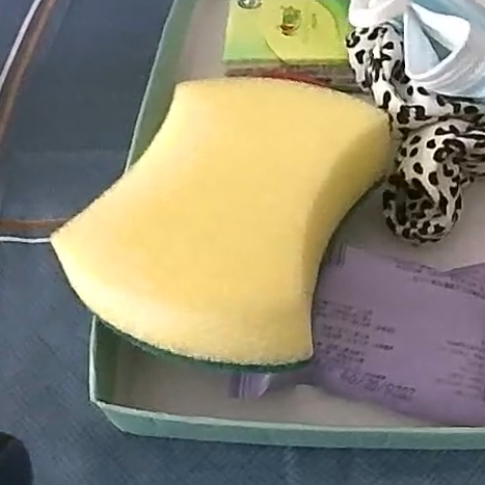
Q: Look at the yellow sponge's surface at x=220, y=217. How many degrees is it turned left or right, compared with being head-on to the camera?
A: Left by 8°.
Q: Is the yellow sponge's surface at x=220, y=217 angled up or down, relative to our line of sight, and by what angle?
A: Up by 36°.
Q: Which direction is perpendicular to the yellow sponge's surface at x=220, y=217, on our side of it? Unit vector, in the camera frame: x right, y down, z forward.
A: x=-0.08, y=-0.55, z=-0.83
